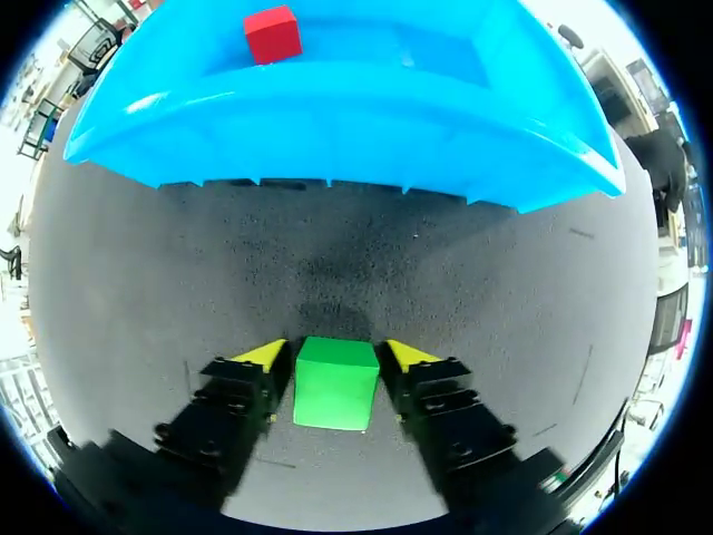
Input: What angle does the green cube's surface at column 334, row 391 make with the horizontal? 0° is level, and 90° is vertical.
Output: 2 deg
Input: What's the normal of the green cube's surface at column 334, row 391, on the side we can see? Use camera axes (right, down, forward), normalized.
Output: x=0.07, y=0.02, z=-1.00
